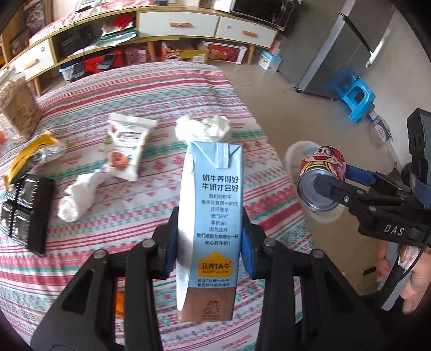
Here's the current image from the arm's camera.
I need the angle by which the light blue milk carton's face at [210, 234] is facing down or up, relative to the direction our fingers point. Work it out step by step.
Normal (right, down, forward): x=0.15, y=-0.23, z=-0.96
Fingers: x=-0.05, y=-0.30, z=0.95
Result: up by 30 degrees

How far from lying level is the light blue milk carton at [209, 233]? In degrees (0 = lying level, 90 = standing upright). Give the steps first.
Ends: upper [215, 142]; lower [203, 323]
Axis, lower to upper (right, down, forward): x=0.05, y=-0.97, z=0.24
Up: x=0.25, y=-0.42, z=-0.87
Result: 13 degrees

